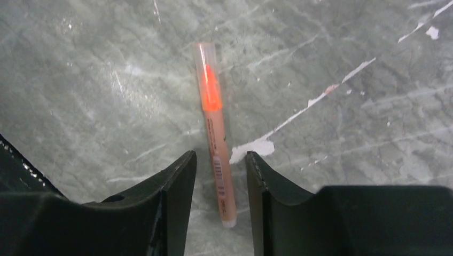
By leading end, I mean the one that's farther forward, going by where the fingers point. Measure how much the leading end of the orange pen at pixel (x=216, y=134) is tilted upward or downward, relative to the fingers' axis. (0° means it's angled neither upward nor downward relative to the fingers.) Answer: upward by 53°
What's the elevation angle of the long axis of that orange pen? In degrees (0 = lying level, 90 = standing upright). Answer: 0°
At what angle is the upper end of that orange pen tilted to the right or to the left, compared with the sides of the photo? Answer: to the left by 8°
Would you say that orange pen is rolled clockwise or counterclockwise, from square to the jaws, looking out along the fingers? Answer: counterclockwise
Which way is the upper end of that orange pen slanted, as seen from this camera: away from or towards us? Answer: towards us
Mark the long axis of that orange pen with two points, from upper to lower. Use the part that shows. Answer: (x=202, y=42) and (x=230, y=227)
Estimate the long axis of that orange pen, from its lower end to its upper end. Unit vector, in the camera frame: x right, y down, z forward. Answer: (-0.13, -0.96, -0.23)
